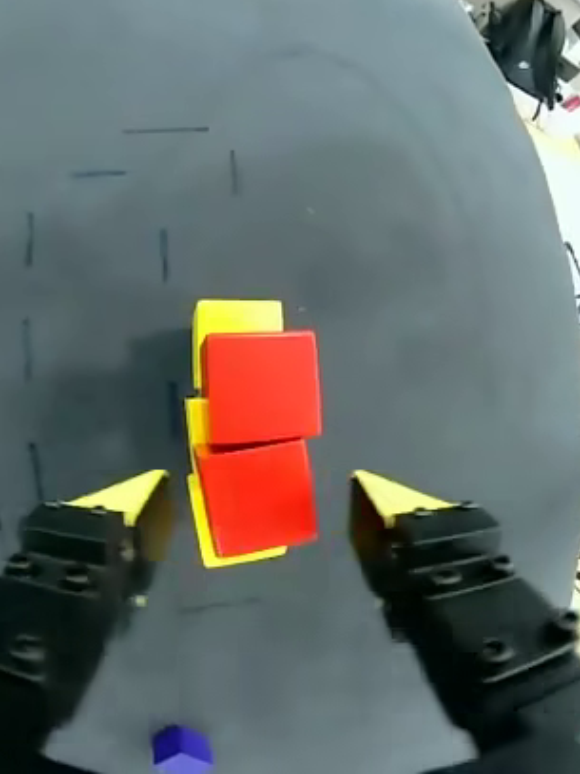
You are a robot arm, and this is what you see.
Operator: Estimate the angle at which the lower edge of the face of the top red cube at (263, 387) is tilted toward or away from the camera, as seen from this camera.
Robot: 1 degree toward
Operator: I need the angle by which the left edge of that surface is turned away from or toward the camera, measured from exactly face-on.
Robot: 13 degrees toward
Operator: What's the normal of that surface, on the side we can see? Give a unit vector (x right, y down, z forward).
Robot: [0.29, -0.02, -0.96]
